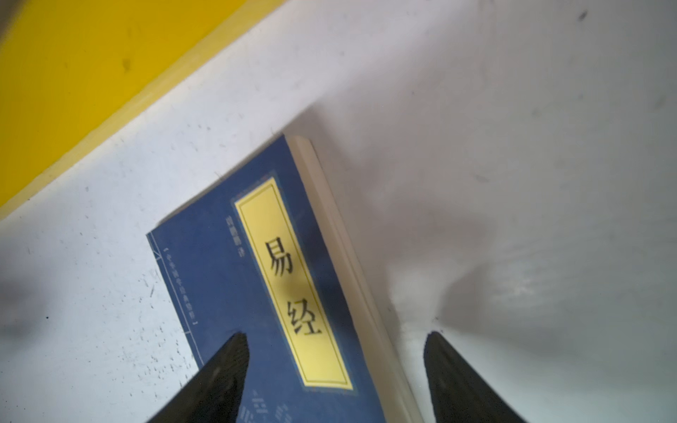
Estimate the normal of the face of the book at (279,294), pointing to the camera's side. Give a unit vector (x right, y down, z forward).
(-0.41, 0.18, -0.89)
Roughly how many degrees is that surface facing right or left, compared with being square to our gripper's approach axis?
26 deg left.
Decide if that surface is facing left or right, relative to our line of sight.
Left.
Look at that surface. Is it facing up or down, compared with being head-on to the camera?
Down.
